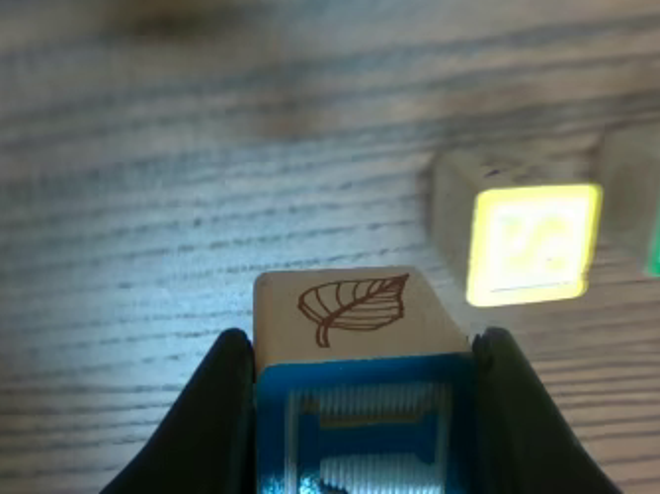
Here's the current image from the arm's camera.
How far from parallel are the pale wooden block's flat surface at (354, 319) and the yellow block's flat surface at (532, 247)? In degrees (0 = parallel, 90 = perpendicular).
85 degrees
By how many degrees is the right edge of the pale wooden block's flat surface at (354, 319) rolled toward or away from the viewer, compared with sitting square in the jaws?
toward the viewer by 1 degree
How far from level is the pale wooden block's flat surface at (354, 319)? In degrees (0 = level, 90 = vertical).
83 degrees
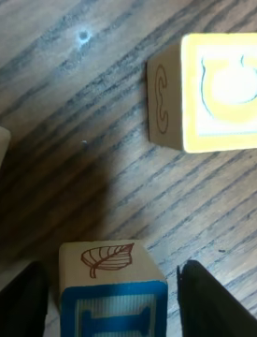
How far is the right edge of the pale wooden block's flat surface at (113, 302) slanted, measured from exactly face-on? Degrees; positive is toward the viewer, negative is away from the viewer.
-10
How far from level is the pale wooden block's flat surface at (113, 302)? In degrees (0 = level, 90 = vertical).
2 degrees
